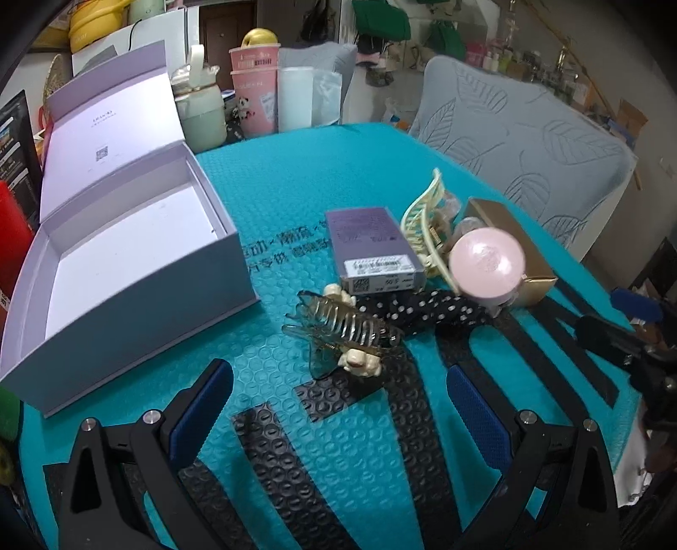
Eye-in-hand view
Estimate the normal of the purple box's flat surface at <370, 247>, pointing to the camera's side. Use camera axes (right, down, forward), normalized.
x=-0.02, y=-0.78, z=-0.62

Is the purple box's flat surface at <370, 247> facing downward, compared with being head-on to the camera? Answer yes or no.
no

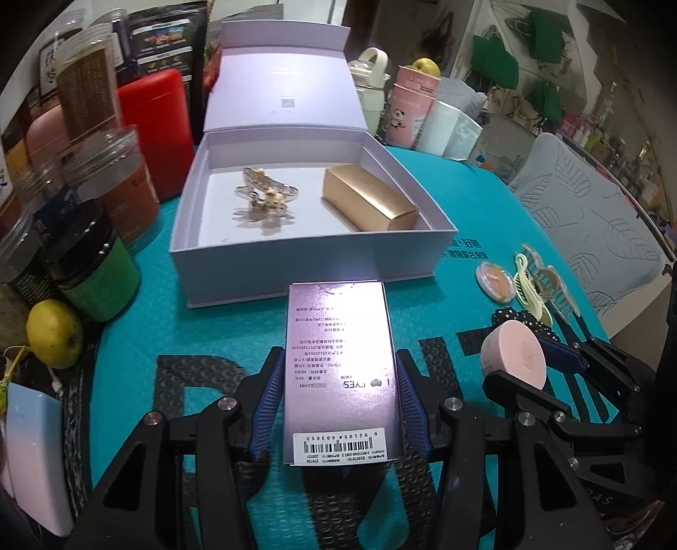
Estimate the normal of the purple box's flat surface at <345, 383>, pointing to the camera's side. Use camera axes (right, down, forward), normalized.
x=0.04, y=-0.58, z=-0.82

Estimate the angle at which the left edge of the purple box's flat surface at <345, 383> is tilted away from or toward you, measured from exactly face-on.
toward by 4°

